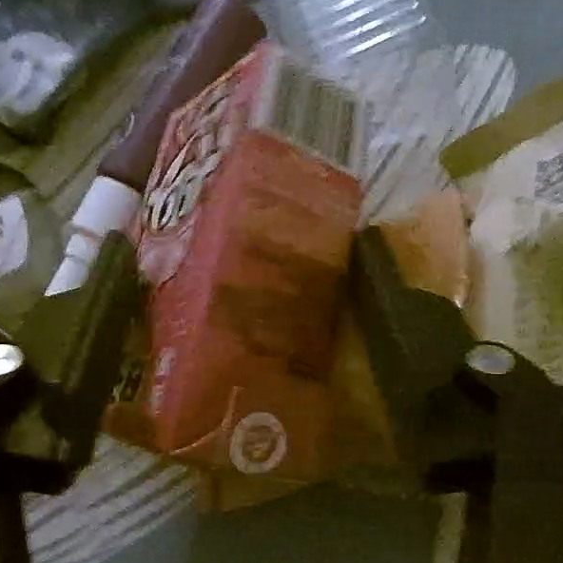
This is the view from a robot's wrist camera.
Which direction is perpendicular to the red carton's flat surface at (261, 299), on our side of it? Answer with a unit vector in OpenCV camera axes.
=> (0.56, -0.10, -0.82)
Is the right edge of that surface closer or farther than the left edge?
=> Farther.
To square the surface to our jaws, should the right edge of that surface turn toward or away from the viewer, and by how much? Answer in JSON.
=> {"turn": "toward", "degrees": 30}
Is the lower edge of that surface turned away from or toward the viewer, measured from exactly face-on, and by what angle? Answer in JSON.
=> {"direction": "toward", "degrees": 5}
